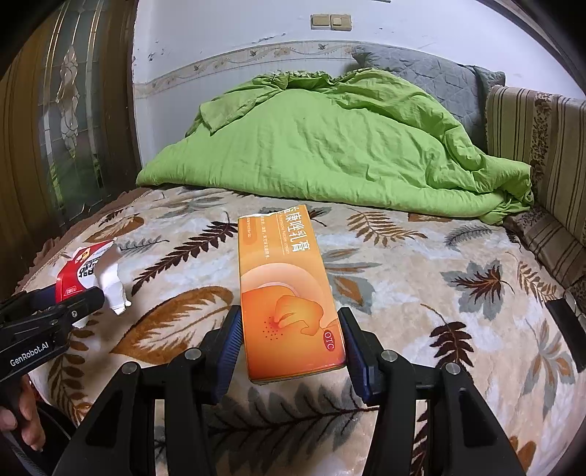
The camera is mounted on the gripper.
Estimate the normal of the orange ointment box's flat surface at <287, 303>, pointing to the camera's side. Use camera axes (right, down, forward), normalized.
x=-0.10, y=-0.63, z=-0.77
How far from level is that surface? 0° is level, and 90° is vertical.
23°
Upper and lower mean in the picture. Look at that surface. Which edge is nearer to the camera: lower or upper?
lower
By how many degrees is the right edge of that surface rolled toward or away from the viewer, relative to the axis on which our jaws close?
7° toward
